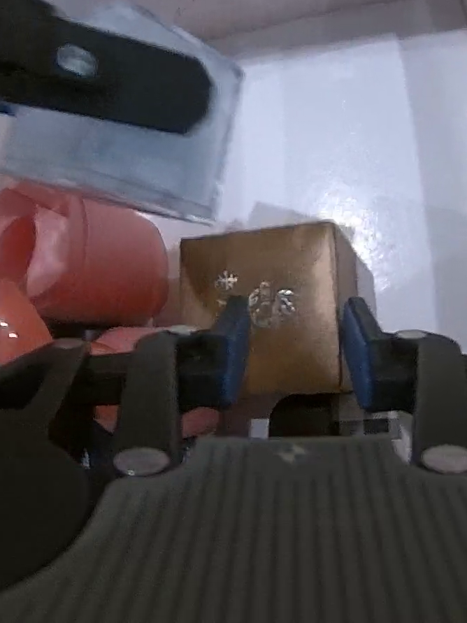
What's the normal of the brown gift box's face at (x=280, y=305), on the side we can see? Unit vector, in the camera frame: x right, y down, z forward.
(-0.33, -0.03, -0.94)
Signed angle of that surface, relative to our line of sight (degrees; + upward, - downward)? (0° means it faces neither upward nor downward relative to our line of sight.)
2
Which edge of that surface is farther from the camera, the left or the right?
the left edge
